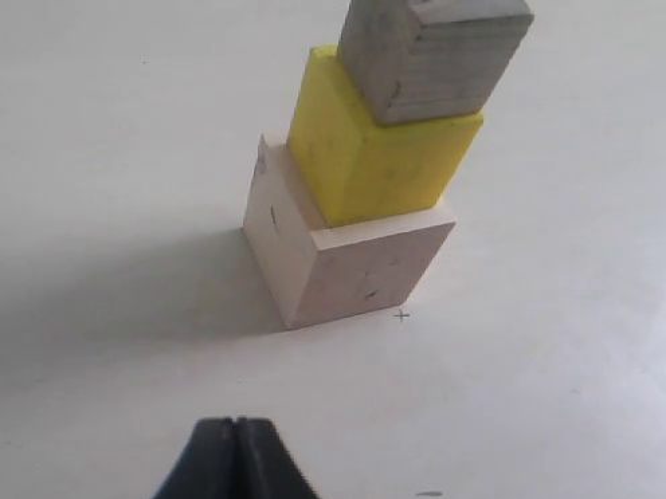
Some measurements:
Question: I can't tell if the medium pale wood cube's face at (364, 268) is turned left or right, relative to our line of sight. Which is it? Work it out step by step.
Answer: Normal (right, down, forward): x=0.40, y=0.77, z=-0.49
Result: right

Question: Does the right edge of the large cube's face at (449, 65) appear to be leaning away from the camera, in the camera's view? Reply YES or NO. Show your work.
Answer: Normal (right, down, forward): x=0.37, y=0.79, z=-0.49
Result: YES

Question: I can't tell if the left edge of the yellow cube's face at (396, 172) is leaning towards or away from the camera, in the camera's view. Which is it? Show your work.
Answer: Normal (right, down, forward): x=0.38, y=0.78, z=-0.49
Result: towards

